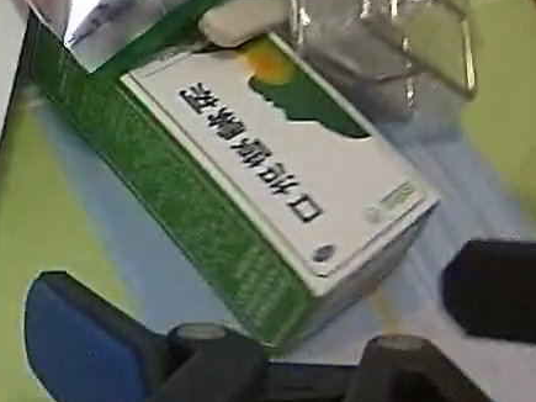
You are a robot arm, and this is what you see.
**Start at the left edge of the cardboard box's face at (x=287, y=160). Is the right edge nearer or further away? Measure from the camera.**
Further away

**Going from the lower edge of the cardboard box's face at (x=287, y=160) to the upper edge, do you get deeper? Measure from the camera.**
Yes

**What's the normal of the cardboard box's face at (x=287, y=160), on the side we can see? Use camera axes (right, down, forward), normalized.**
[0.36, -0.59, -0.73]

